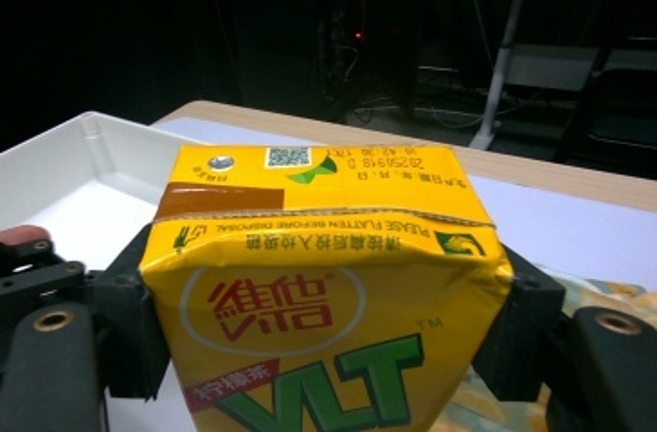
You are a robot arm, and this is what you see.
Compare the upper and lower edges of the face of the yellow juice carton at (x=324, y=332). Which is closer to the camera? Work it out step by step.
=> Normal (right, down, forward): x=0.08, y=0.55, z=-0.83
Result: the upper edge
